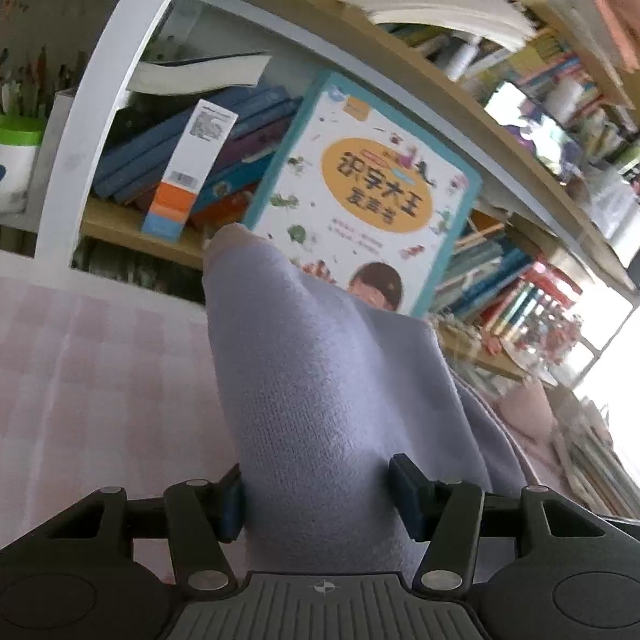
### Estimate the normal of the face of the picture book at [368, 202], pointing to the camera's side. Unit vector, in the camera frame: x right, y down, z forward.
[0.35, 0.23, -0.91]

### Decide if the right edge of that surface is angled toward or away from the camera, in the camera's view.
Away.

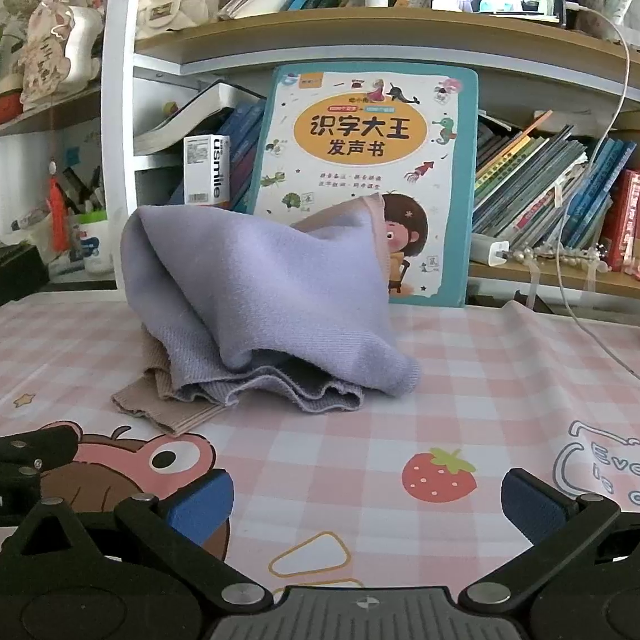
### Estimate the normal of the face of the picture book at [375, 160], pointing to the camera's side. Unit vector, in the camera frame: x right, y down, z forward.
[-0.27, 0.02, -0.96]

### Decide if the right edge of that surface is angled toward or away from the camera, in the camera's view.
Toward.

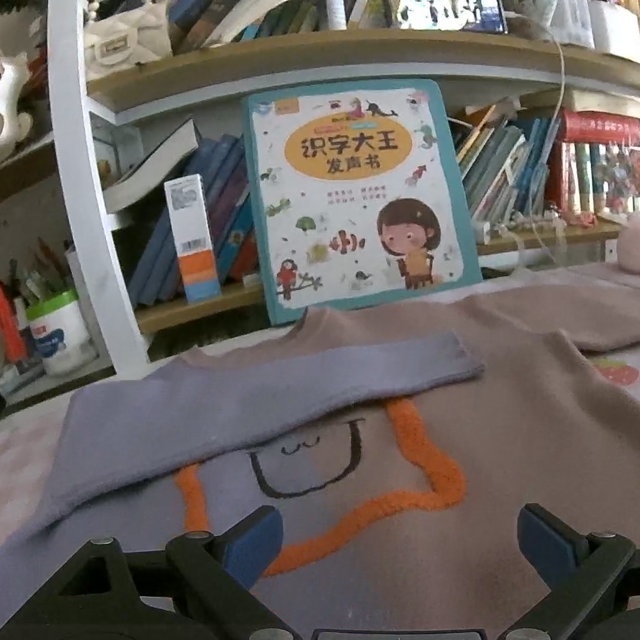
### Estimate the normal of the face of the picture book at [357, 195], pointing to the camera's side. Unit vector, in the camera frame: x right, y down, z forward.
[0.04, -0.06, -1.00]

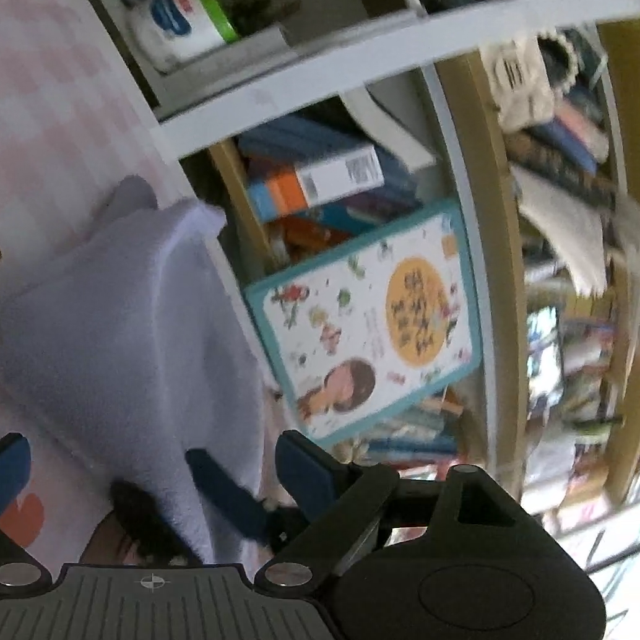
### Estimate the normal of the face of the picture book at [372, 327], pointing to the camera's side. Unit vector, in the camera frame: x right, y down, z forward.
[0.36, 0.34, -0.87]

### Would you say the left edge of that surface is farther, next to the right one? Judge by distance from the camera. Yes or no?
No.

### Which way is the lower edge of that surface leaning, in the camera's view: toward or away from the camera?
Away.

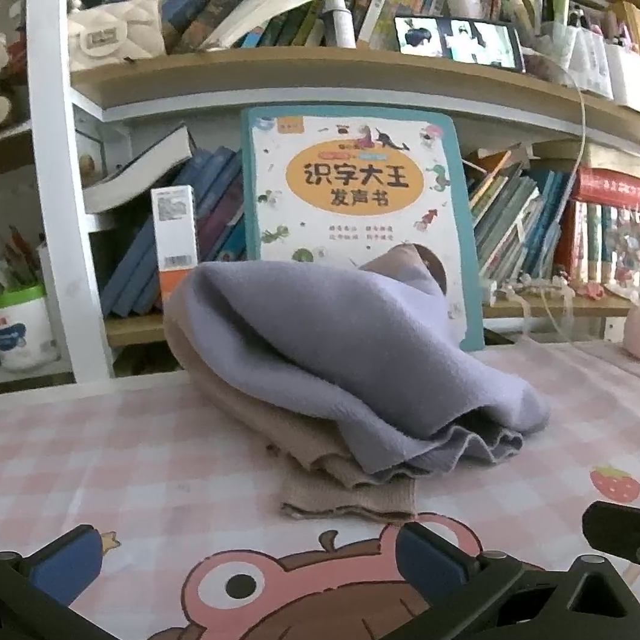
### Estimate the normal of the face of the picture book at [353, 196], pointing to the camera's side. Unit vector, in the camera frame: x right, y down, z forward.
[0.10, -0.11, -0.99]

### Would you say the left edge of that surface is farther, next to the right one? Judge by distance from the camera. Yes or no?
No.

